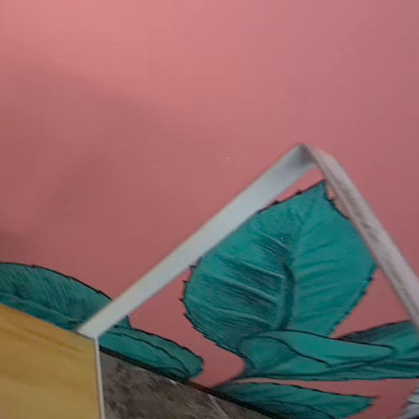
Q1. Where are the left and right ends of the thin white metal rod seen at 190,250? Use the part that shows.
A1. 82,338 and 311,151

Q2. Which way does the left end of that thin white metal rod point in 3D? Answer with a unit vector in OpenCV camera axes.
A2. [-0.65, 0.60, 0.47]

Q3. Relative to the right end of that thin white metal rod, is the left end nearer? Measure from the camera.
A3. No

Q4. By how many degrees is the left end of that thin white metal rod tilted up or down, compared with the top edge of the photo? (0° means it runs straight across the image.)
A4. Down by 39°

